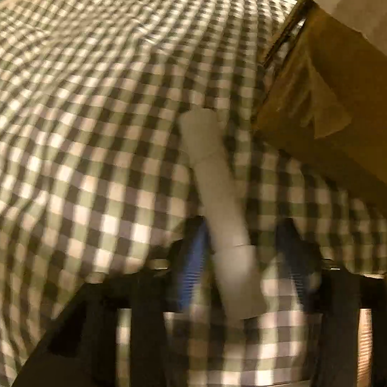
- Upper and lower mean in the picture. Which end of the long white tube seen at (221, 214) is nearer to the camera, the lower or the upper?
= Lower.
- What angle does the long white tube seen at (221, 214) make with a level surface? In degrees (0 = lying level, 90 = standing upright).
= 0 degrees.
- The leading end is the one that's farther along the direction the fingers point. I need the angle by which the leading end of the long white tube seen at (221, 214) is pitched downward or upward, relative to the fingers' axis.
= Up by 52 degrees.
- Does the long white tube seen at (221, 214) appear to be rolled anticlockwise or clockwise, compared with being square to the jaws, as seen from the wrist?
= Anticlockwise.
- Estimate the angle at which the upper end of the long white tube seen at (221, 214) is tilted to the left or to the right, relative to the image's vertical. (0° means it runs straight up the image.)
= Left by 14 degrees.
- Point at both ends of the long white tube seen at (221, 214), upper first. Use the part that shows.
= (197, 108) and (250, 318)
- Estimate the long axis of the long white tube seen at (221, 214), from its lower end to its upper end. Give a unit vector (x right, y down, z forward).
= x=-0.18, y=-0.93, z=0.31
